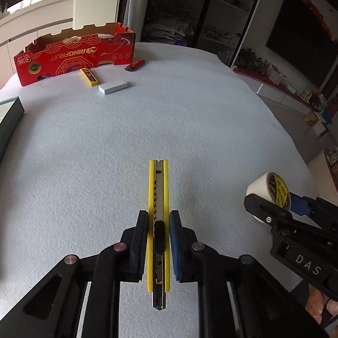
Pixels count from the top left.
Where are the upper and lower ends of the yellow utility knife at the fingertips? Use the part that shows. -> (158, 159) and (159, 310)
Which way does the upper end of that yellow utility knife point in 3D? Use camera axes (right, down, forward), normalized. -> [-0.04, -0.82, 0.57]
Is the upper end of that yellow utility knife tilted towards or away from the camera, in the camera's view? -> away
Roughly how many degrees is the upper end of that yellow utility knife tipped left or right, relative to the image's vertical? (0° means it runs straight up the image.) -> 0°
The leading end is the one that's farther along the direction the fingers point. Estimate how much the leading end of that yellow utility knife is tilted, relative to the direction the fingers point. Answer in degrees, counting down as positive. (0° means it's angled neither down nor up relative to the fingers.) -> -42
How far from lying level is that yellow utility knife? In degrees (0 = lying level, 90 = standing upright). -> 2°
